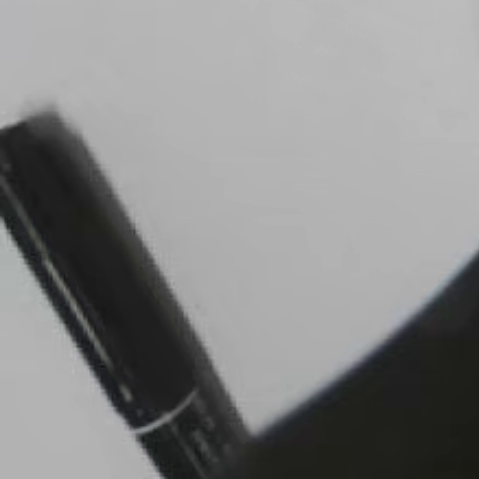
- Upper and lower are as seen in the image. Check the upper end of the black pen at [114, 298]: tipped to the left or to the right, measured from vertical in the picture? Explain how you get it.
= Ends: upper [18, 123]; lower [212, 475]
Result: Left.
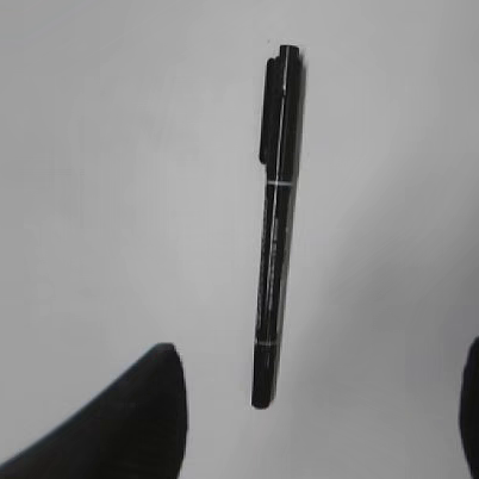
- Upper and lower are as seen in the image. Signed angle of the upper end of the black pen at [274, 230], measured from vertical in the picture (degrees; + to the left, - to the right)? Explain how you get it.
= Ends: upper [286, 45]; lower [262, 408]
Result: -4
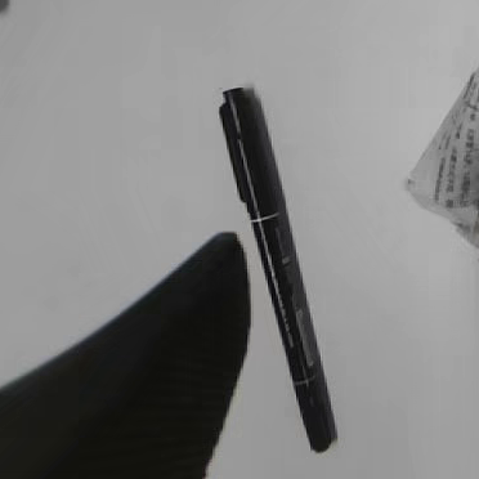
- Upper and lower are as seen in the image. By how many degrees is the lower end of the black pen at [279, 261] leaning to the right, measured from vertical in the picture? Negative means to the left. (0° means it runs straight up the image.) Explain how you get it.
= Ends: lower [326, 449]; upper [235, 88]
Result: 14
